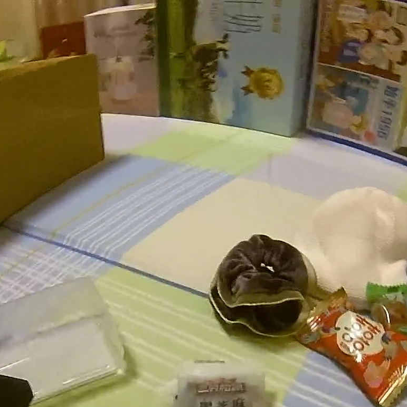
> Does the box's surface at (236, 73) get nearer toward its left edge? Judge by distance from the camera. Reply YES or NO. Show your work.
Normal (right, down, forward): x=-0.46, y=0.42, z=-0.78
Result: NO
